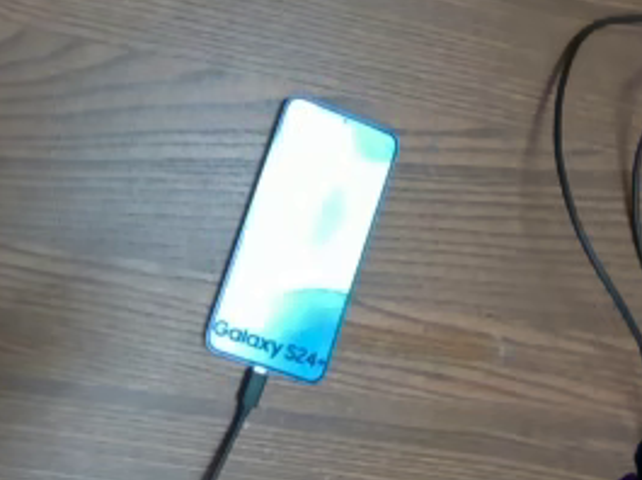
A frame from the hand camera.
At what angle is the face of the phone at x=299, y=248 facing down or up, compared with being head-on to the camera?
Down by 1°
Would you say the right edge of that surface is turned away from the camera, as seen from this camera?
Yes
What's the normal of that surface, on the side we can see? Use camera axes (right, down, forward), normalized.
[0.33, 0.01, -0.95]
